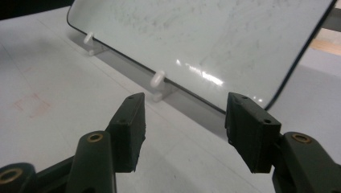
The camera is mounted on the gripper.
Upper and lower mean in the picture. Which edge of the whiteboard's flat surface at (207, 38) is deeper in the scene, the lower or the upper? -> the upper edge
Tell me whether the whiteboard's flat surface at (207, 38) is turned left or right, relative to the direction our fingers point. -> left
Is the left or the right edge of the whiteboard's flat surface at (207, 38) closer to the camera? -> the right edge
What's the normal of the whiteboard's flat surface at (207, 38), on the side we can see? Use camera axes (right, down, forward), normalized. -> x=-0.46, y=-0.21, z=-0.87
